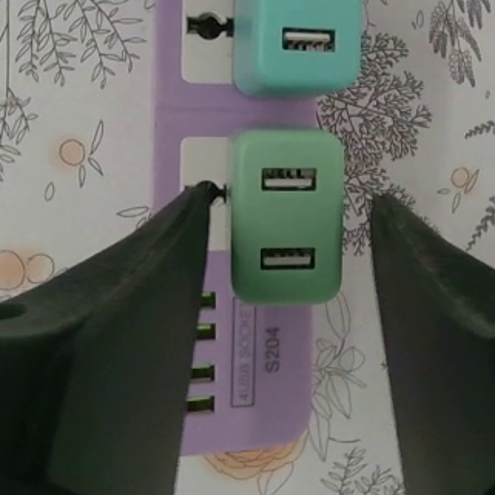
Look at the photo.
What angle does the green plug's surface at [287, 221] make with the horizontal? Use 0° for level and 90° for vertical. 4°
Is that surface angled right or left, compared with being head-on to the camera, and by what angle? right by 8°
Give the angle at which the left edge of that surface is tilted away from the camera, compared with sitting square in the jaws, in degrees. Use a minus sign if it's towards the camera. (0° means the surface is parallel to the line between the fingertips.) -9
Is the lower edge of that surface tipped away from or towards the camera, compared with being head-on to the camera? away from the camera
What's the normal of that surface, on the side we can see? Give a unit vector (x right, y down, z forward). (0.08, 0.20, -0.98)
